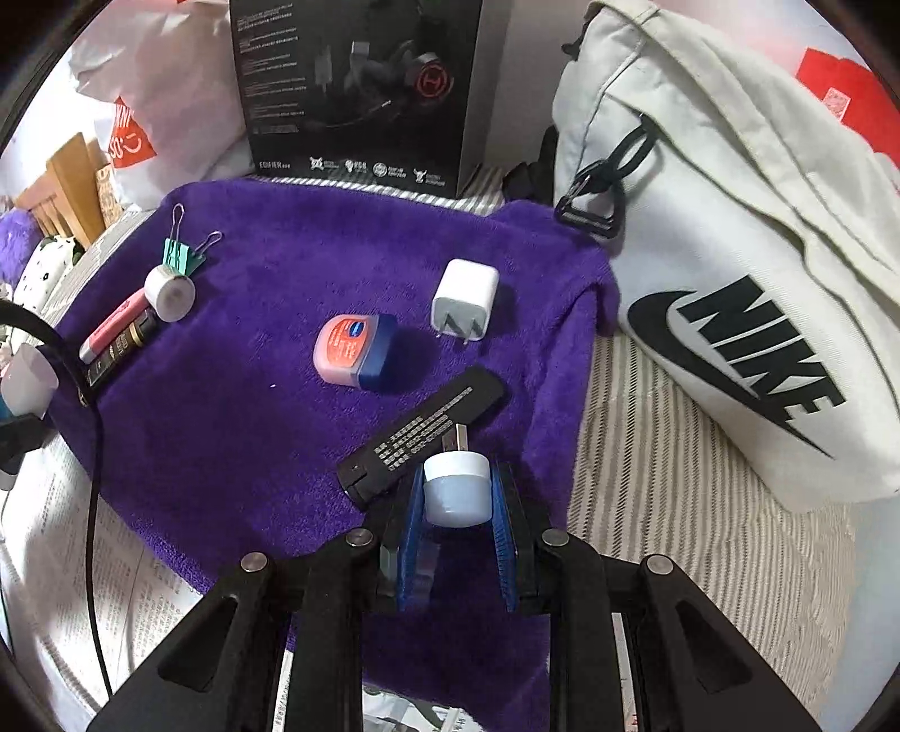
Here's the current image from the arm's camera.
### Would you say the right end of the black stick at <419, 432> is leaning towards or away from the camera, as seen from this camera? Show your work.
Ends: right <494, 370>; left <343, 492>
Axis, left to right (right, down, forward): x=0.73, y=-0.55, z=0.41
Result: away from the camera

